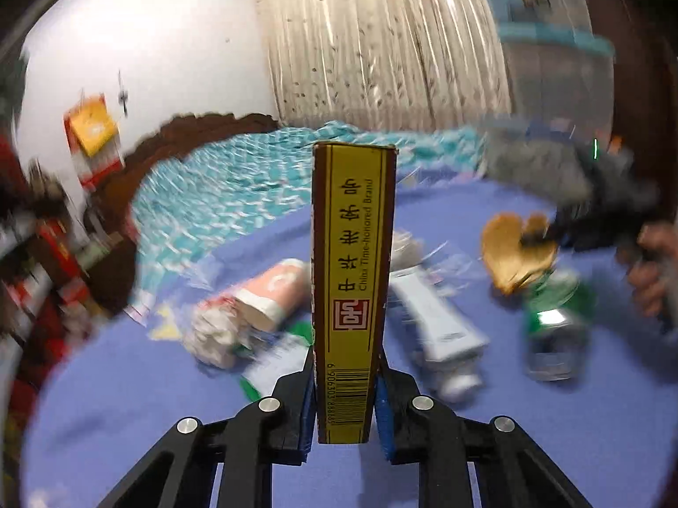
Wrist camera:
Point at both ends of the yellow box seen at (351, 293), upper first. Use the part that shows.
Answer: (354, 141) and (346, 445)
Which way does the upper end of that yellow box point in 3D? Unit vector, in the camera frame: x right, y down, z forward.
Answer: x=0.01, y=-0.96, z=-0.28
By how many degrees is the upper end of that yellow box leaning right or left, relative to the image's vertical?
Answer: right by 2 deg
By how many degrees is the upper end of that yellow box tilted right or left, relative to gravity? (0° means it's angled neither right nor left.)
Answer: right by 12 deg
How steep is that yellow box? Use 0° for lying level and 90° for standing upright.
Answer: 73 deg
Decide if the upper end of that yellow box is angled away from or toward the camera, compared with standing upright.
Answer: away from the camera
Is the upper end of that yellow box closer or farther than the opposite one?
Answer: closer
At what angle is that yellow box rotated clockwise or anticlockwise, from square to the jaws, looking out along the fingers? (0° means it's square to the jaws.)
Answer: 0 deg
